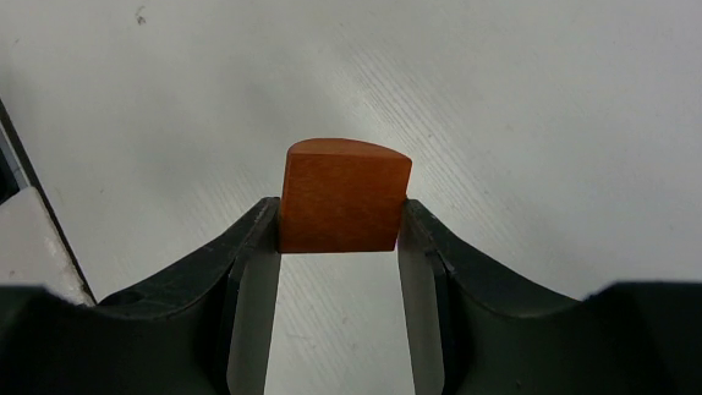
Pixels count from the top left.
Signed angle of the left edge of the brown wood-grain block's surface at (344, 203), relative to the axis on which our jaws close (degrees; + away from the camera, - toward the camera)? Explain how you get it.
Normal (right, down, forward): [0.24, 0.43, -0.87]
Line between the fingertips: [1.00, -0.01, 0.01]
Result: -13

